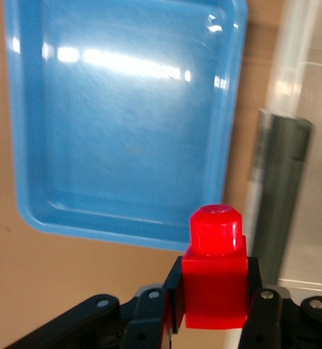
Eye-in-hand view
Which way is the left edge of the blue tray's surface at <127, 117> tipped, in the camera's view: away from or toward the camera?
Away.
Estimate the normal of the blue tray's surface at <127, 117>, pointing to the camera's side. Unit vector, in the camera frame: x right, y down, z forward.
(-0.24, 0.25, -0.94)
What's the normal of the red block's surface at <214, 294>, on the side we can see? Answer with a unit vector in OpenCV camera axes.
(-0.25, 0.01, -0.97)
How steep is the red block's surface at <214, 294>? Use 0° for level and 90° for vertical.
15°.
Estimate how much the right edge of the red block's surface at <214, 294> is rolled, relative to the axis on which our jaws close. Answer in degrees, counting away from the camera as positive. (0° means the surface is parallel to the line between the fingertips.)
0
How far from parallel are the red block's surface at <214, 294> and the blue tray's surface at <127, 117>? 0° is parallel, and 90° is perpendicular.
14°.
